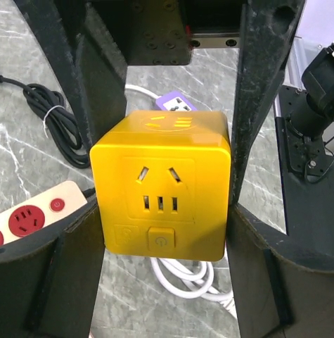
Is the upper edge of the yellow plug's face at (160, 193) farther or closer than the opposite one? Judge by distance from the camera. closer
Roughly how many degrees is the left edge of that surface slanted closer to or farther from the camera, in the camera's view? farther from the camera by 11°
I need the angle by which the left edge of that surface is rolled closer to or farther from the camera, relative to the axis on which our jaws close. farther from the camera by 6°
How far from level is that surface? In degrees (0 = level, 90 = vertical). 57°
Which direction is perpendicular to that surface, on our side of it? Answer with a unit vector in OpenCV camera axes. (-0.15, 0.41, -0.90)
